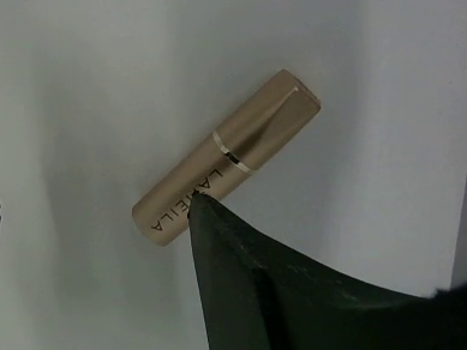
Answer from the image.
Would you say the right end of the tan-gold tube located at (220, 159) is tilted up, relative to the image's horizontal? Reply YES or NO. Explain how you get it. Ends: right (306, 87); left (138, 227)
Result: YES
